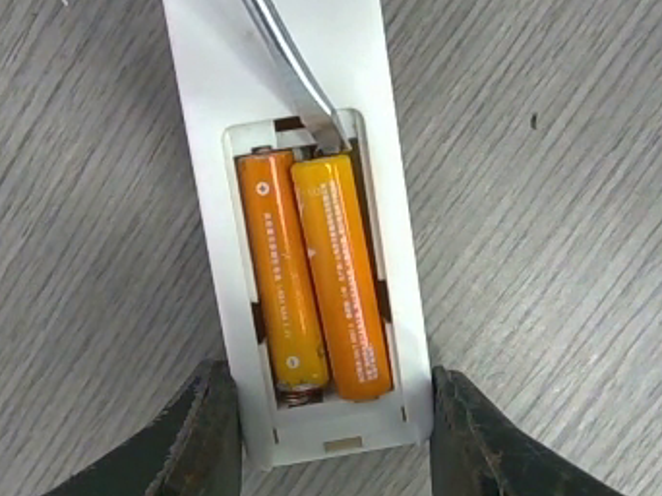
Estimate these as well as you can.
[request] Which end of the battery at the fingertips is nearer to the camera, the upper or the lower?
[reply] upper
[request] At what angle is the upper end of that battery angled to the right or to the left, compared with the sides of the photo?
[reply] left by 12 deg
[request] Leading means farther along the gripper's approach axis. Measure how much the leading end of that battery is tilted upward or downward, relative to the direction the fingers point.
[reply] up by 52 deg
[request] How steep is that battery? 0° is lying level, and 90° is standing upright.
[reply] 3 deg
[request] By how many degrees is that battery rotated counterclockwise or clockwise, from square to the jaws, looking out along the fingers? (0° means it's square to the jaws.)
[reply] CCW by 15 deg
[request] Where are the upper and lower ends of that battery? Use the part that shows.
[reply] x=316, y=158 and x=370, y=399
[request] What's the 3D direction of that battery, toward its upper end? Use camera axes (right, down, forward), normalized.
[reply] (-0.21, -0.96, -0.16)
